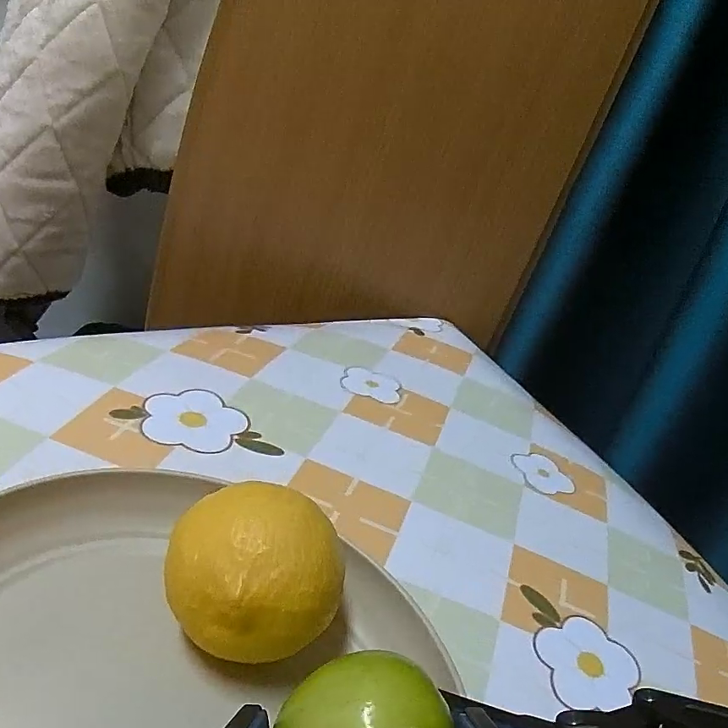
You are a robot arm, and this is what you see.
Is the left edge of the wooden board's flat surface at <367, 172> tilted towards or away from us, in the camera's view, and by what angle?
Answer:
Towards by 2°
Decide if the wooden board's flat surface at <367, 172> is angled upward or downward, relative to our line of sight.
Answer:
Down
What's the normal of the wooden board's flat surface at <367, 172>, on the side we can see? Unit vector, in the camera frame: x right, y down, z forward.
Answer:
[0.03, 0.47, -0.88]
